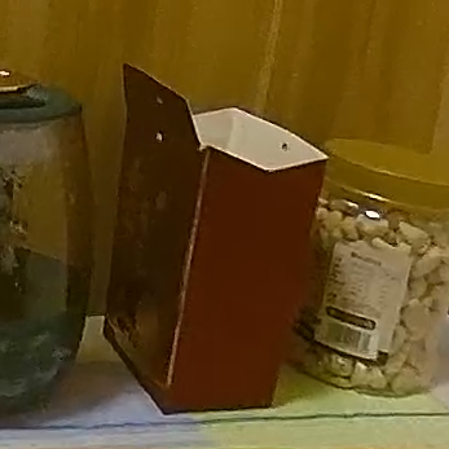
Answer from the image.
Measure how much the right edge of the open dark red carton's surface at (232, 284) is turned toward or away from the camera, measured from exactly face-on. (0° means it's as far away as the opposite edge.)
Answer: Away from the camera by 23 degrees.
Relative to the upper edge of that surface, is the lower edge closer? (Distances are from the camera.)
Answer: No.
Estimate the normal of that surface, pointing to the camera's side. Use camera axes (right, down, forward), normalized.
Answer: x=0.36, y=0.31, z=-0.88
